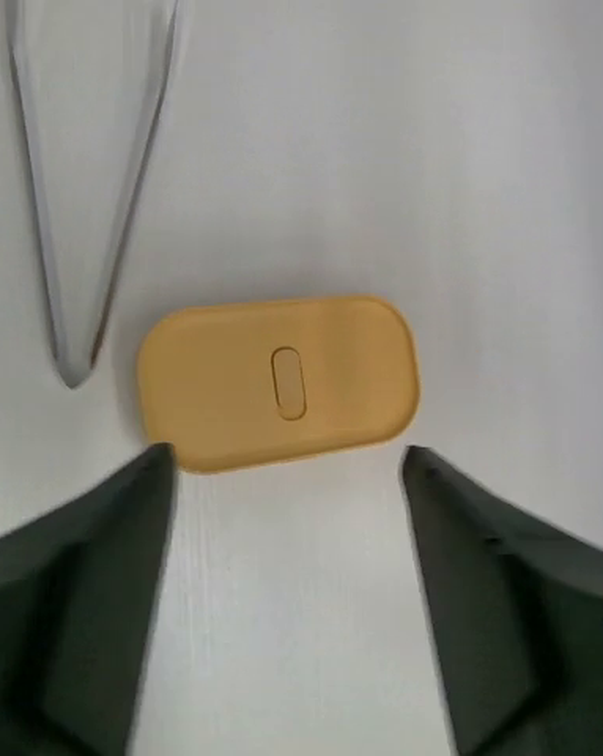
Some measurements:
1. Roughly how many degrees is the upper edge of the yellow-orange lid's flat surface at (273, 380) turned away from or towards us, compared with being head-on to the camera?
Away by 7°
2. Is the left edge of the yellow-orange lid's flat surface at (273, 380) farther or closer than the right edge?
Closer
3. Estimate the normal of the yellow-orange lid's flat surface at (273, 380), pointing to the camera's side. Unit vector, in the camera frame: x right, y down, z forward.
[0.35, -0.11, -0.93]
